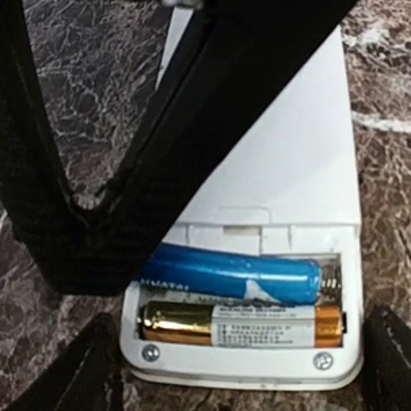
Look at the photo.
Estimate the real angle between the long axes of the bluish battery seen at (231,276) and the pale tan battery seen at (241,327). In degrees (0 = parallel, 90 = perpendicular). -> 8 degrees.
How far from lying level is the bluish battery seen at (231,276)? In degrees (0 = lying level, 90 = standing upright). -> 5 degrees.
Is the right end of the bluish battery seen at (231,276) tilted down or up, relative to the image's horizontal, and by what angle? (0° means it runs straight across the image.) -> 9 degrees down.
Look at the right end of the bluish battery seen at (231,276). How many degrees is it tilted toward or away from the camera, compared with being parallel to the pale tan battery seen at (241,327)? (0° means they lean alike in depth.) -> 3 degrees away.
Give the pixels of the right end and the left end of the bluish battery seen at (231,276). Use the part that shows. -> (320,287) and (141,260)
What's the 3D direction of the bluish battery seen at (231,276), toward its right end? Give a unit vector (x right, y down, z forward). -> [0.98, 0.14, -0.16]
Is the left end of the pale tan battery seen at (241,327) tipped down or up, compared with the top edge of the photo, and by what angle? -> 1 degree up.
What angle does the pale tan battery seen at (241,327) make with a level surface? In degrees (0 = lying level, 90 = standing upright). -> 0 degrees.
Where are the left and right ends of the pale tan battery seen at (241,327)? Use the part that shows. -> (138,320) and (343,326)
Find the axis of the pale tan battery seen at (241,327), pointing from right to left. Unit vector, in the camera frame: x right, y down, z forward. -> [-0.98, 0.00, 0.19]
